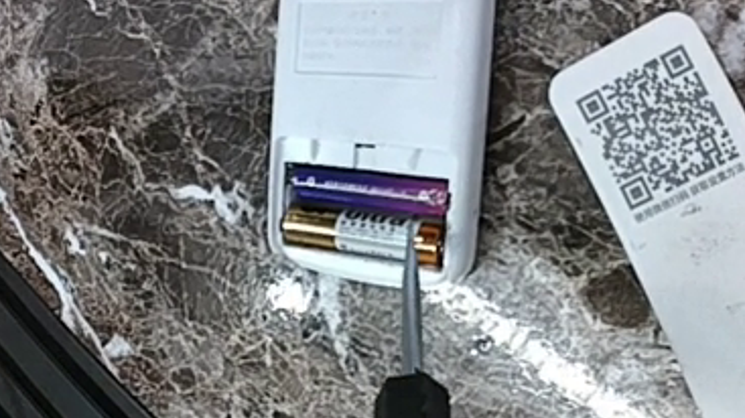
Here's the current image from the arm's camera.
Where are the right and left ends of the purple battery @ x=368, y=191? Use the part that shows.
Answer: x=449, y=201 and x=287, y=181
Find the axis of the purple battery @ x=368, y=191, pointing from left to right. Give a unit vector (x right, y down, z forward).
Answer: (0.90, 0.12, -0.41)
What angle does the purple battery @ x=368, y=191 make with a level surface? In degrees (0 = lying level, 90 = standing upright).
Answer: 1°
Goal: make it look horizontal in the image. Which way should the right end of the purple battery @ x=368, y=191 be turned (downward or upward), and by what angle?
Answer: turn it 7° upward
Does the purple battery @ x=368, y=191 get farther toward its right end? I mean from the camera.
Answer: no
